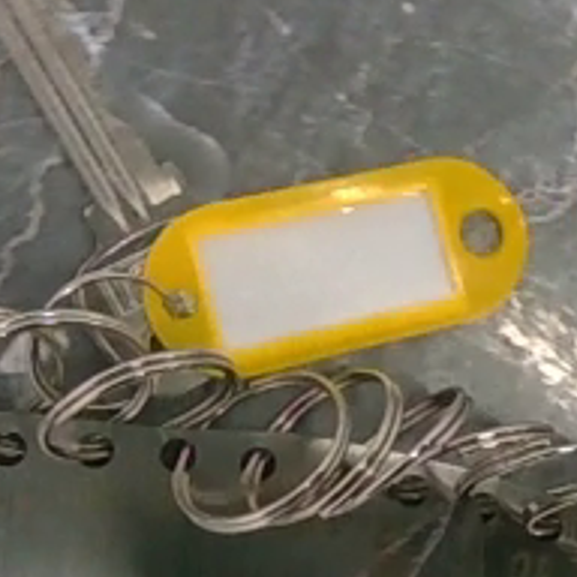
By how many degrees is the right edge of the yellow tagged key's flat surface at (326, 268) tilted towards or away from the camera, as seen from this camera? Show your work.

Normal (right, down, forward): x=0.04, y=-0.07, z=-1.00
Result: 4 deg away

